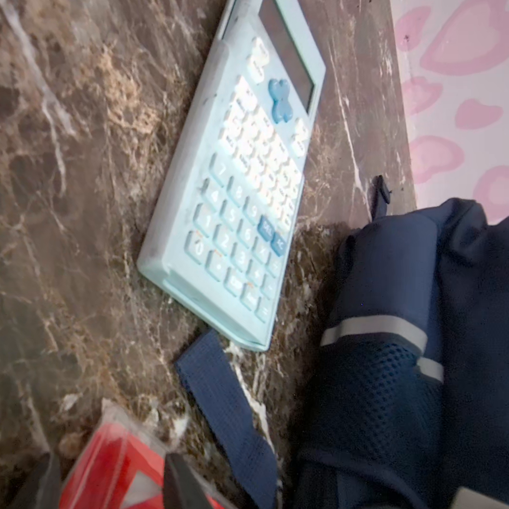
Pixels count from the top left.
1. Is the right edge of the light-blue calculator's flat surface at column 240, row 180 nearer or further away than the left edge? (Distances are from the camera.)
further away
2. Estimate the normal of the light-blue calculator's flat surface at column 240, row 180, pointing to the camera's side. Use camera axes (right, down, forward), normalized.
[0.88, -0.06, -0.48]
